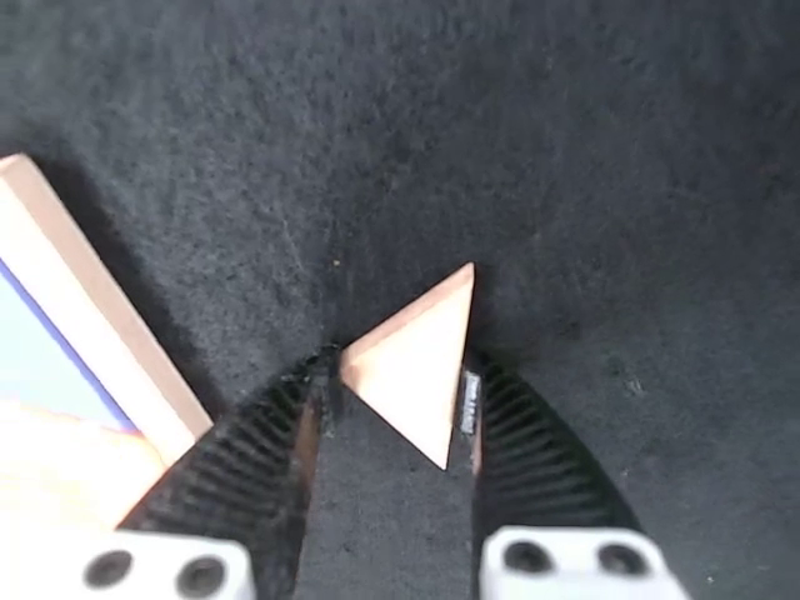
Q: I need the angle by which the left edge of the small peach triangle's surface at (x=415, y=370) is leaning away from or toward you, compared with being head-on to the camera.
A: Toward me by 2 deg.
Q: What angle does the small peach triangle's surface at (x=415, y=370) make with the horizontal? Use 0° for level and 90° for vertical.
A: 2 deg.
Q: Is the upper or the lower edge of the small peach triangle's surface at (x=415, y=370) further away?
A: The lower edge.
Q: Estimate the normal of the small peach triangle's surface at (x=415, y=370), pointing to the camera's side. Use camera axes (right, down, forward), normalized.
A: (0.00, 0.54, -0.84)
